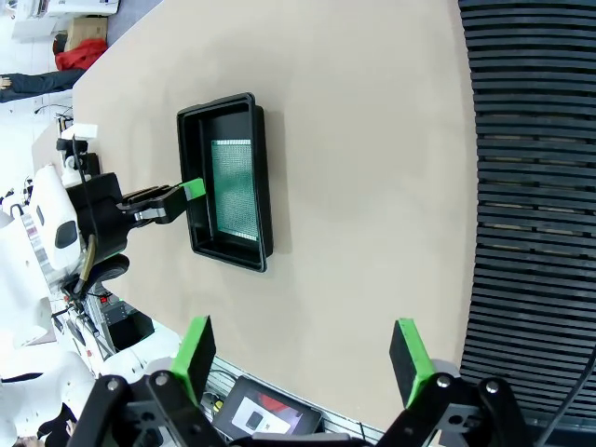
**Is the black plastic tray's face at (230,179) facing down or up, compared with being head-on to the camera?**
Down

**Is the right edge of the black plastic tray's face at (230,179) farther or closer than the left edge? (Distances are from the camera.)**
Closer

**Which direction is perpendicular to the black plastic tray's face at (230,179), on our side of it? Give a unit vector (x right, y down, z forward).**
[-0.59, 0.23, -0.77]

